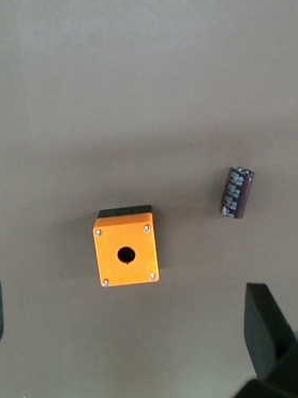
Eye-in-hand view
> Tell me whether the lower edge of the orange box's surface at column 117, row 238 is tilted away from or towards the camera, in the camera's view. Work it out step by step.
Normal (right, down, forward): (0.00, 0.31, -0.95)
Result: away
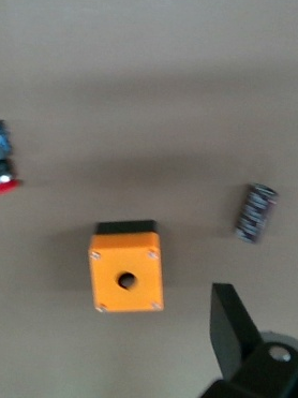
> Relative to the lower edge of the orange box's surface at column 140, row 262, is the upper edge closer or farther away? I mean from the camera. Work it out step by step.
Normal (right, down, forward): (0.01, 0.40, -0.92)
Result: closer
